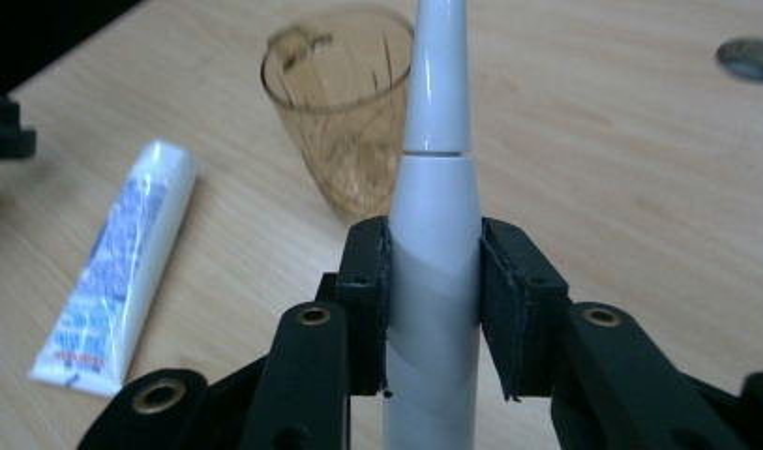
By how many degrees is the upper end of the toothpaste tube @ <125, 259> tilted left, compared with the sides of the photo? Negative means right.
-22
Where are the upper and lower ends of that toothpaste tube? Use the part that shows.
<171, 145> and <71, 393>
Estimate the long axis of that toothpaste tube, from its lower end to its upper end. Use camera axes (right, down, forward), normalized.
[0.21, -0.94, 0.28]
